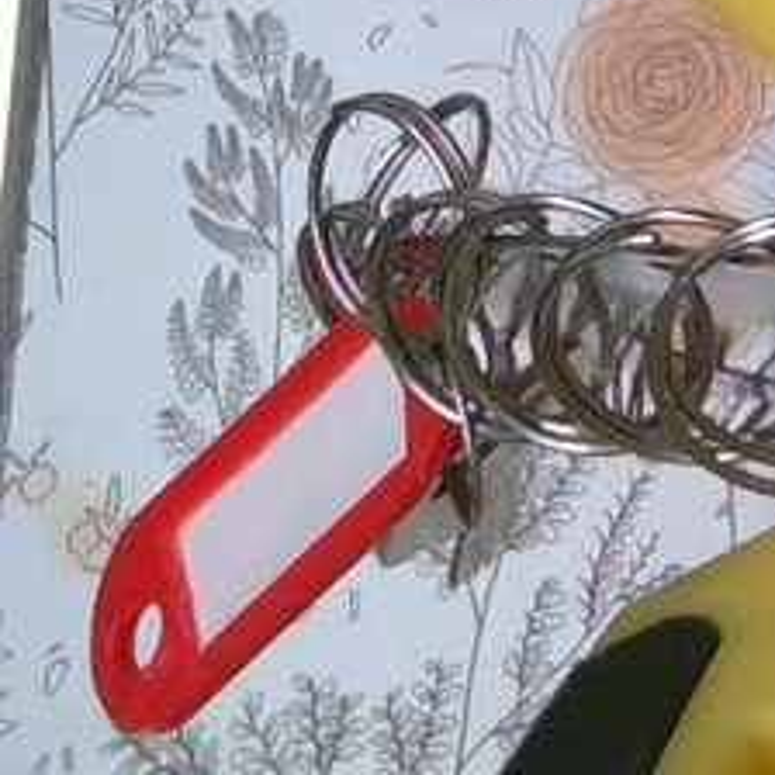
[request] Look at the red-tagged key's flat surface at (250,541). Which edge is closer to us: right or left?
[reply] right
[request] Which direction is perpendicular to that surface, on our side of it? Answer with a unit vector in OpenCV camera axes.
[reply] [-0.67, -0.09, -0.73]
